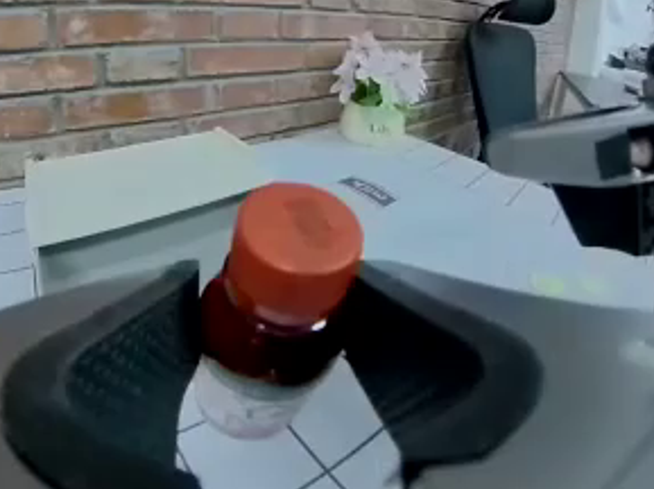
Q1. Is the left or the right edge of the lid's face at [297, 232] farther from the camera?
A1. Right.

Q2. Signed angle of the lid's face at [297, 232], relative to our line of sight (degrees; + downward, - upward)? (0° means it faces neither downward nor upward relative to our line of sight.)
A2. -36

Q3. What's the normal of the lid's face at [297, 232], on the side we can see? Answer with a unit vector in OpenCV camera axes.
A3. x=0.24, y=-0.56, z=-0.79

